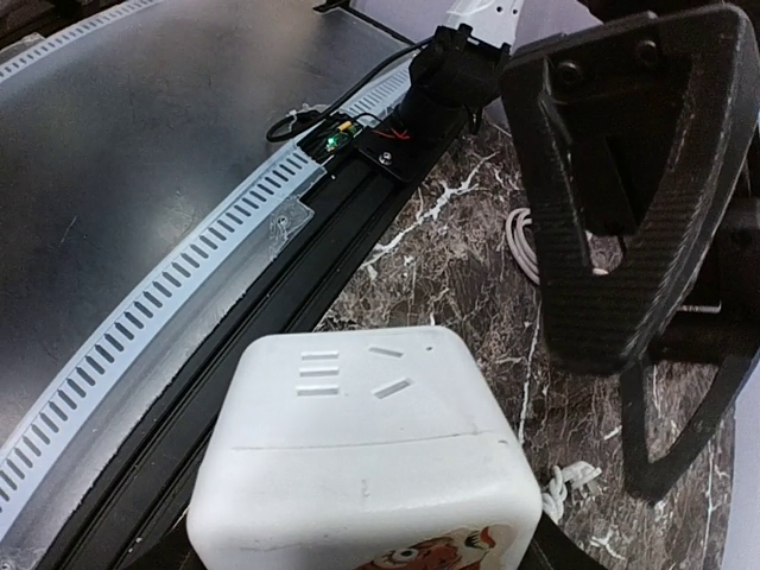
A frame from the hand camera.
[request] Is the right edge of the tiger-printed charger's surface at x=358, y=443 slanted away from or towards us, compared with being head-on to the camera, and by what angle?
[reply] 2° towards us
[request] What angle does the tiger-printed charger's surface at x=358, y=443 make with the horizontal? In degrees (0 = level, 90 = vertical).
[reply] 44°
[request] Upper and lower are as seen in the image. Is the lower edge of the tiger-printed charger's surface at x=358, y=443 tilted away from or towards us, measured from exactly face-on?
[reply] towards us
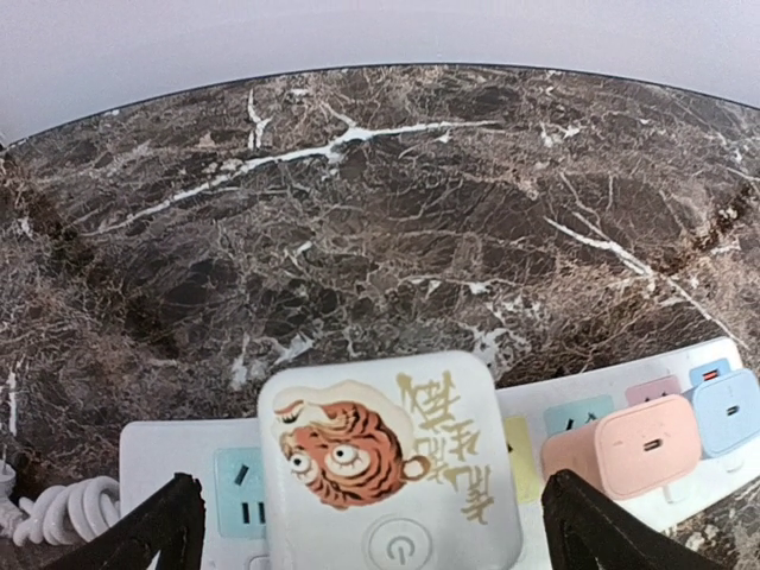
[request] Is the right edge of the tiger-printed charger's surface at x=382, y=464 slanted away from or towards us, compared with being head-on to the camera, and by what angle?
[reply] 3° away from us
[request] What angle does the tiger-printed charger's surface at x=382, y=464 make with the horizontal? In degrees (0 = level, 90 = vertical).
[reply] 1°
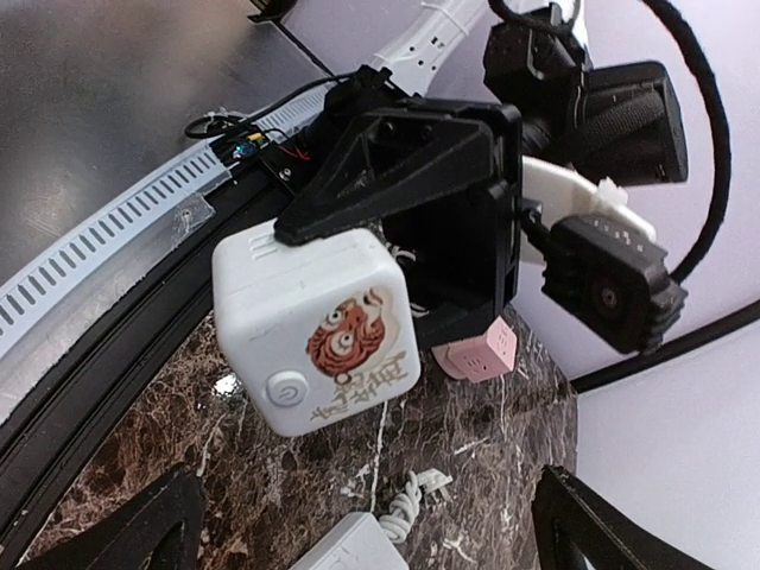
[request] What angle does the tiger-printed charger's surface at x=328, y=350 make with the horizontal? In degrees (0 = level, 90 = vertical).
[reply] 58°
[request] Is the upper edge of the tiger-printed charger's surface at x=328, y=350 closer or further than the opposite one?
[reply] closer
